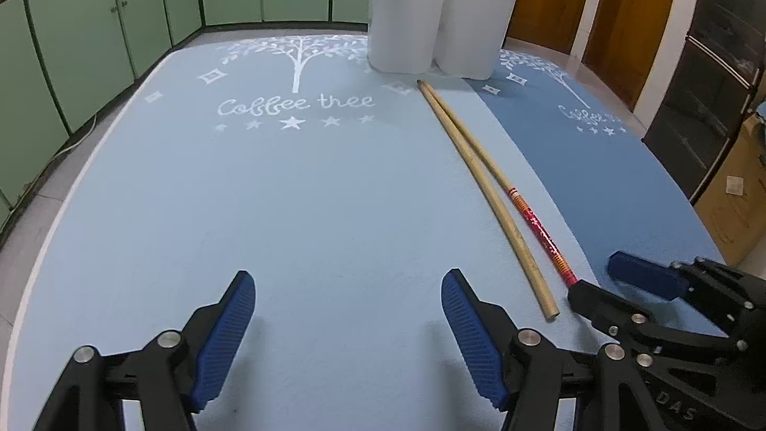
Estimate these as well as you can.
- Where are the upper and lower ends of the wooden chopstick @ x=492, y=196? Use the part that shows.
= x=417, y=81 and x=553, y=318
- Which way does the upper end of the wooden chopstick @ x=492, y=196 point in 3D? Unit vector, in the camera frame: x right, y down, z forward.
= x=-0.23, y=-0.76, z=0.61
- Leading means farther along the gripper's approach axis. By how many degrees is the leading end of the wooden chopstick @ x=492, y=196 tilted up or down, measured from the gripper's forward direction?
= 30° up
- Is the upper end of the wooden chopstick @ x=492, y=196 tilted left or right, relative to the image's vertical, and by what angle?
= 30° left
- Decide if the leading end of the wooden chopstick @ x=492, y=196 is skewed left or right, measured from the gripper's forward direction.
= left
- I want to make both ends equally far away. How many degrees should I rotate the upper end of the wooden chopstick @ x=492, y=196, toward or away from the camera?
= turn it 39° toward the camera
